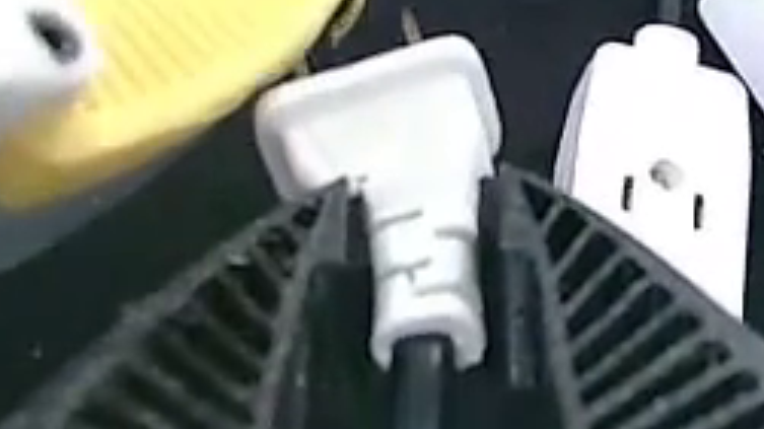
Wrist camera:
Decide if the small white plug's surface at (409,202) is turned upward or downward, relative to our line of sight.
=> up
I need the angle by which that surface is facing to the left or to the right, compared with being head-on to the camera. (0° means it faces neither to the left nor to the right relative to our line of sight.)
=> left by 12°
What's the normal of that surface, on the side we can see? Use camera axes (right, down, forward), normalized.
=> x=-0.17, y=-0.69, z=-0.70
